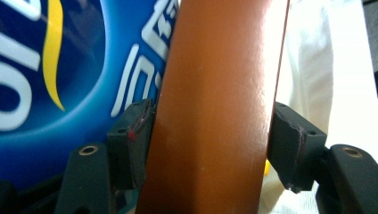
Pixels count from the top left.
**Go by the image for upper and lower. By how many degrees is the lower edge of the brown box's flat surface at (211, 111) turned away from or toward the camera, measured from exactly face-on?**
Toward by 7 degrees.

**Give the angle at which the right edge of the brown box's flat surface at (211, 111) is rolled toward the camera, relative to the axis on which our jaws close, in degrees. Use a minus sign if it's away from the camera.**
7

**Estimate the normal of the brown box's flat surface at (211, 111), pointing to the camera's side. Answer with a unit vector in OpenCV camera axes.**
[-0.12, -0.15, -0.98]

